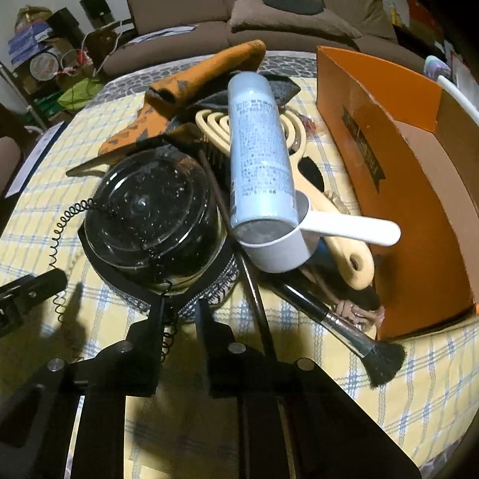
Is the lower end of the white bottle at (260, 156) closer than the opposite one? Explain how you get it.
Ends: lower (264, 243); upper (246, 72)
Axis, upper to lower (right, down, forward): [-0.03, 0.94, -0.33]
Result: Yep

